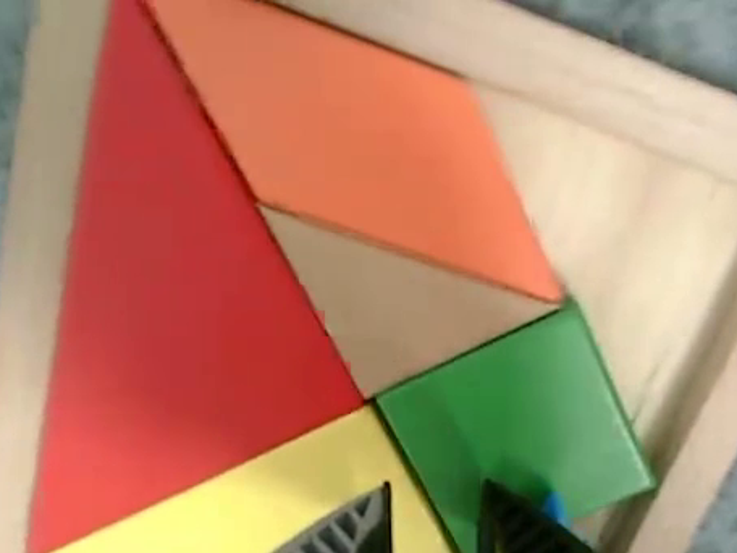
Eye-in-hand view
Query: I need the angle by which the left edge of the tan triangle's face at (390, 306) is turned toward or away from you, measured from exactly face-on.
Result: Away by 4°.
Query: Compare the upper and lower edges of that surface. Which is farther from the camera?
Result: Lower.
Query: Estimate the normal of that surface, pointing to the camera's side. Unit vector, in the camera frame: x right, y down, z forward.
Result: x=-0.09, y=0.31, z=-0.95
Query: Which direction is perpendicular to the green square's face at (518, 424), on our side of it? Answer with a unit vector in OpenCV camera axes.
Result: x=-0.10, y=0.30, z=-0.95
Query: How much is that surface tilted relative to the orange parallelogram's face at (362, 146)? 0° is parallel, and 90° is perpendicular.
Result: 2°.
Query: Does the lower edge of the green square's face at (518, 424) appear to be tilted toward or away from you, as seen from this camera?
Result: Away.
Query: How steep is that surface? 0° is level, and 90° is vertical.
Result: 4°.
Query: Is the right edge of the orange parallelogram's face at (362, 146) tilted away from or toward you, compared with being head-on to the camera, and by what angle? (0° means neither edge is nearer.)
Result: Toward by 5°.
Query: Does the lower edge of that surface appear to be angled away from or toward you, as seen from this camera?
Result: Away.
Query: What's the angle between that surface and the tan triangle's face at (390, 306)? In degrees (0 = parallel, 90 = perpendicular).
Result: 1°.
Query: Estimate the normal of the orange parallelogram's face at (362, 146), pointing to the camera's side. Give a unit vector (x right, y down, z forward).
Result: x=-0.07, y=0.31, z=-0.95
